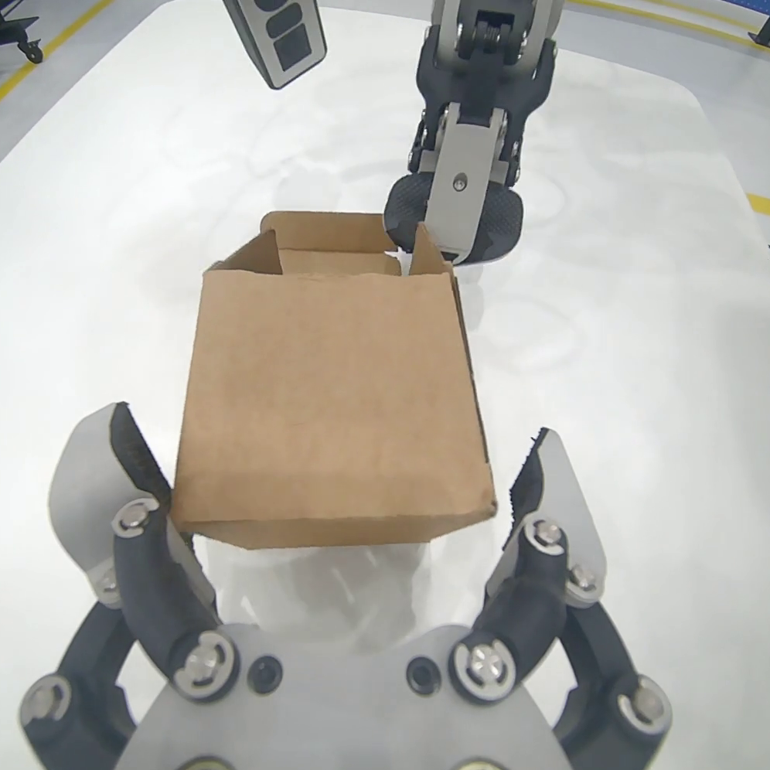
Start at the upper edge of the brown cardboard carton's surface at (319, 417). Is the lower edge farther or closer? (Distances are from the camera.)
closer
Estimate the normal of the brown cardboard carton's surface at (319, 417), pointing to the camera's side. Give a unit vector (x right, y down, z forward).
[0.15, -0.48, -0.87]
